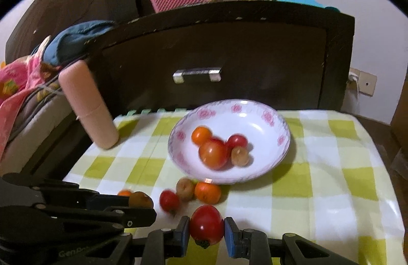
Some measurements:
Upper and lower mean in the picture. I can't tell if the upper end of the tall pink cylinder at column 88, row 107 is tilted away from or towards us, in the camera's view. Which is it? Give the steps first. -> Ends: upper column 70, row 65; lower column 109, row 148
Axis, lower to upper (right, down, forward): (-0.13, -0.80, -0.59)
Result: towards us
